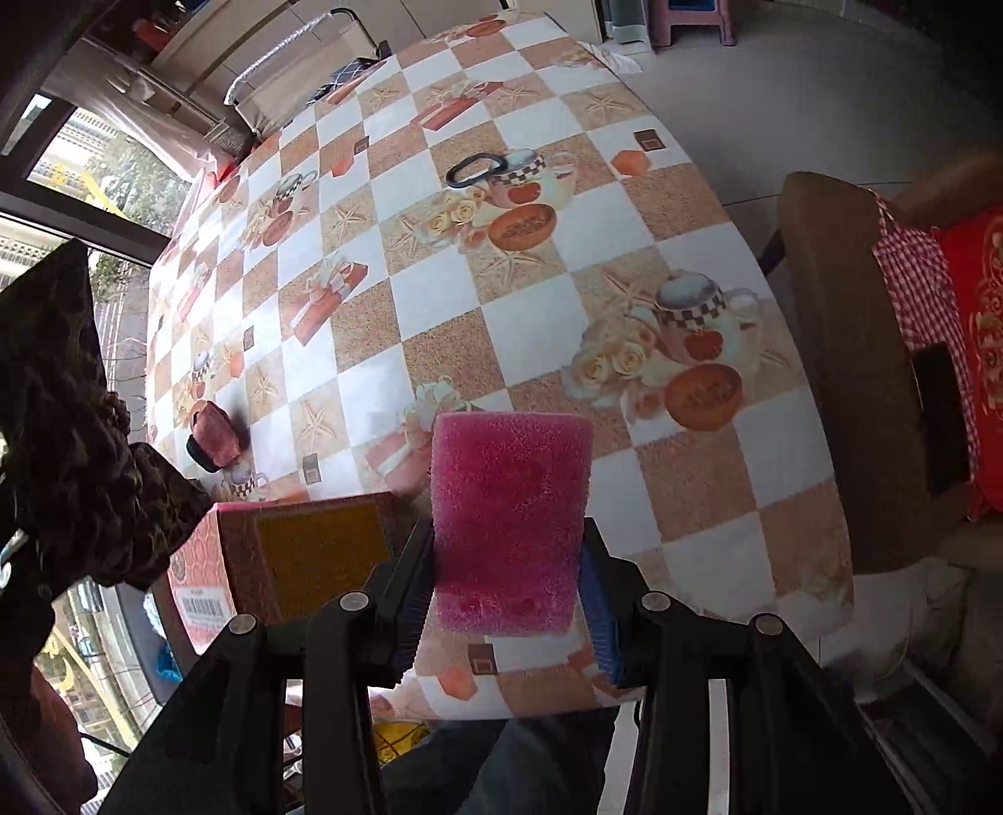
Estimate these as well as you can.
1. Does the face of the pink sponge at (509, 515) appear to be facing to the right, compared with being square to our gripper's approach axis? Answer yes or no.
no
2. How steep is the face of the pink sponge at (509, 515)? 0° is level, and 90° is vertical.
11°
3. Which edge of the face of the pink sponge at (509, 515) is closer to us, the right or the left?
the right edge
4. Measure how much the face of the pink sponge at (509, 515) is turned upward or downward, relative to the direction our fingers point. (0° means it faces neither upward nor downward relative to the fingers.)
upward by 12°
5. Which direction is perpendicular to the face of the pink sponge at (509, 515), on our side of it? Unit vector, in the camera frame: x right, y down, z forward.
x=-0.16, y=0.00, z=-0.99
